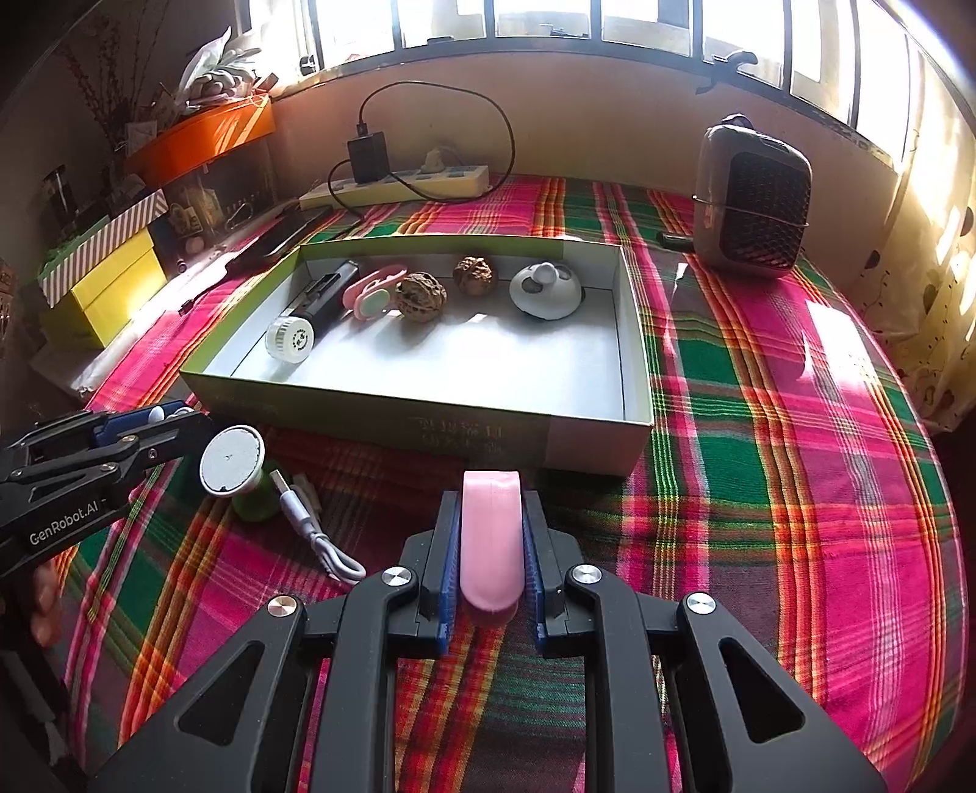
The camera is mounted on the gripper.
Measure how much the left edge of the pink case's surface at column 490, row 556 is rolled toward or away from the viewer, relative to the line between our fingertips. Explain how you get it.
Normal (right, down, forward): (-0.12, -0.64, -0.76)
Line between the fingertips: (1.00, 0.00, 0.01)
Result: 8 deg away from the viewer

